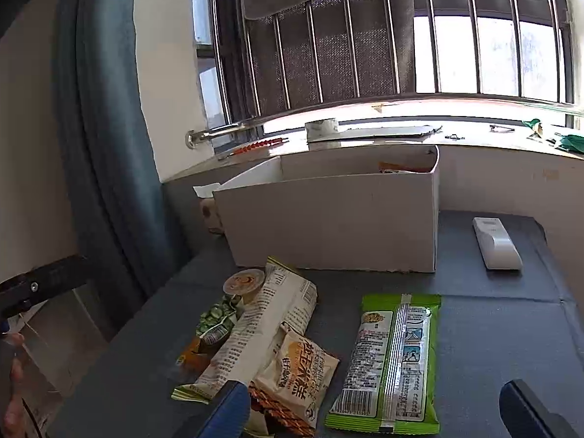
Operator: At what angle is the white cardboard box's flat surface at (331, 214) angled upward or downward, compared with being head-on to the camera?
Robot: 24 degrees downward
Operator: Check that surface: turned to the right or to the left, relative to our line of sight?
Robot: To the left
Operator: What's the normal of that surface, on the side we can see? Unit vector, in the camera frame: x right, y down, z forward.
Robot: x=-0.43, y=0.40, z=-0.81
